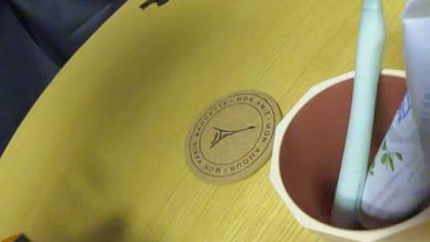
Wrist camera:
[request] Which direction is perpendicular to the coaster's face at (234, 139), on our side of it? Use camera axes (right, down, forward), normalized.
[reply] x=-0.54, y=-0.52, z=-0.66
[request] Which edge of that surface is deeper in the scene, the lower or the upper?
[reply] The upper edge.
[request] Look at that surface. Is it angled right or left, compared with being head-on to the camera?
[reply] Left.
